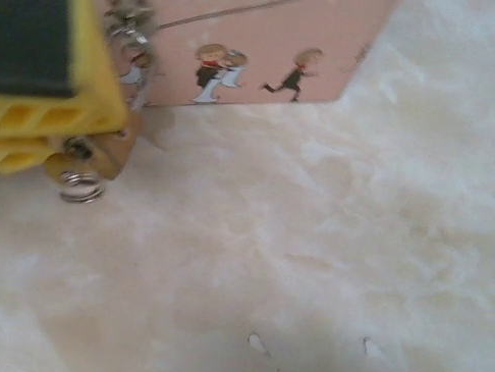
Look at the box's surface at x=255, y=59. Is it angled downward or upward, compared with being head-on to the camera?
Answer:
Down
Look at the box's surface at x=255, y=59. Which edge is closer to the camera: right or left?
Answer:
Left
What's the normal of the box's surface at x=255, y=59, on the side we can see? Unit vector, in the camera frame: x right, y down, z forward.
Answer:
[0.17, 0.88, -0.45]
